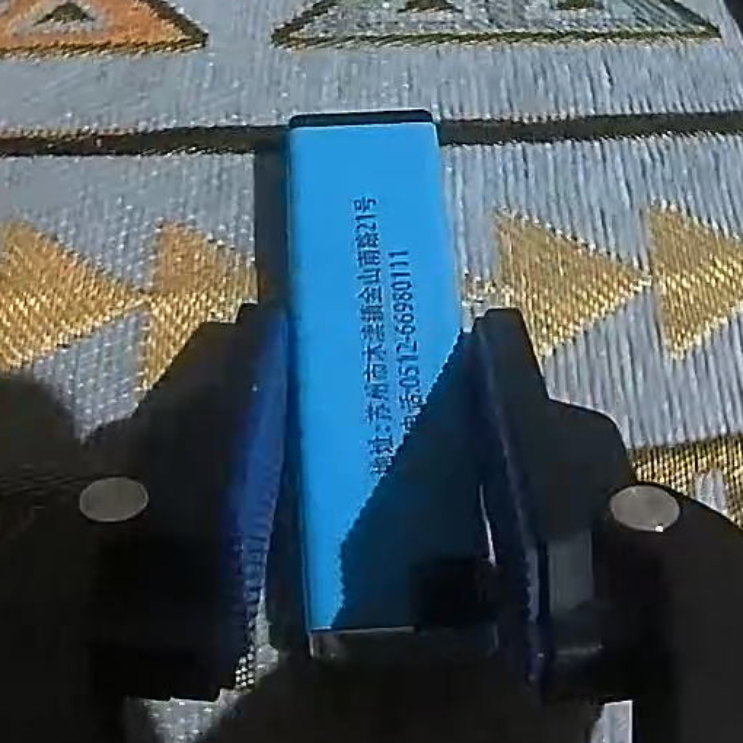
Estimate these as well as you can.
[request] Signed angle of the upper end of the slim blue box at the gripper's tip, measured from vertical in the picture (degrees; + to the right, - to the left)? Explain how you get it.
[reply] Ends: upper (354, 116); lower (400, 649)
Result: -5
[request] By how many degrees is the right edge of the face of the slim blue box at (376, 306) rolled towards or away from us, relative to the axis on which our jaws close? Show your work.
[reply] Normal (right, down, forward): [0.00, -0.35, -0.94]
Line between the fingertips: [1.00, 0.00, 0.01]
Result: Towards by 1 degree
